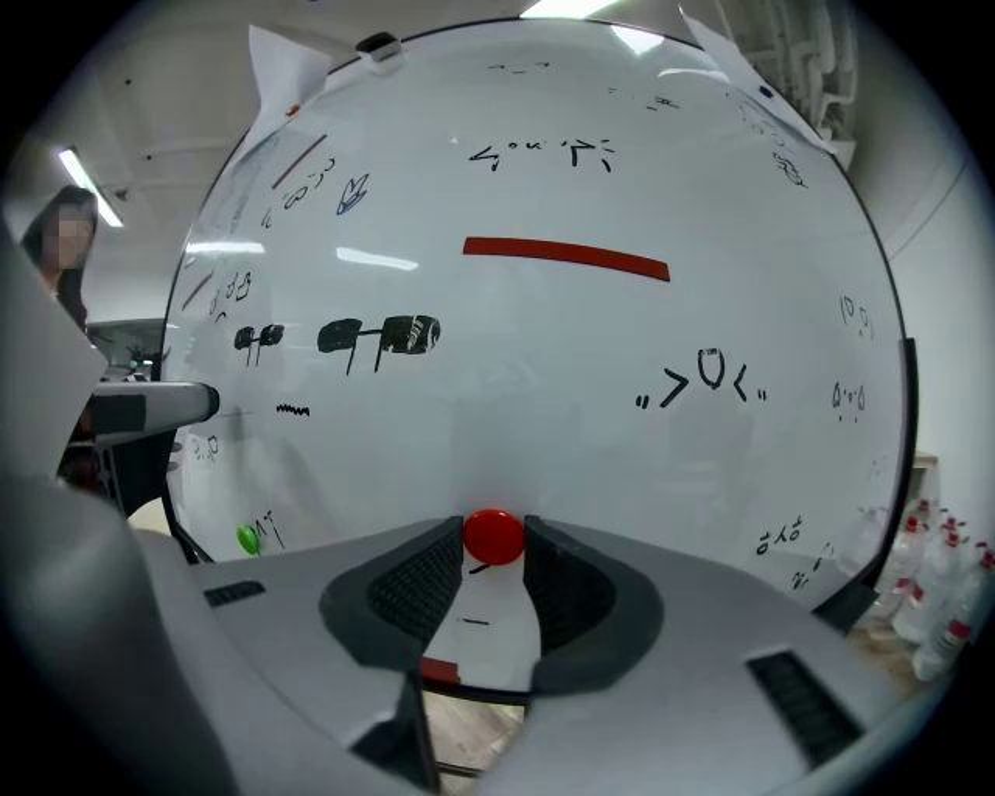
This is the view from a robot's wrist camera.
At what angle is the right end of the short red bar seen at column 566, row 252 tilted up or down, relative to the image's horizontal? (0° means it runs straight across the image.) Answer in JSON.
{"direction": "down", "degrees": 8}
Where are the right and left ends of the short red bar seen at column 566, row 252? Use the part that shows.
column 671, row 273 and column 464, row 246
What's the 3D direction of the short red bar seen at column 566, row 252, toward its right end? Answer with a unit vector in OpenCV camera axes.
(0.98, 0.15, -0.13)
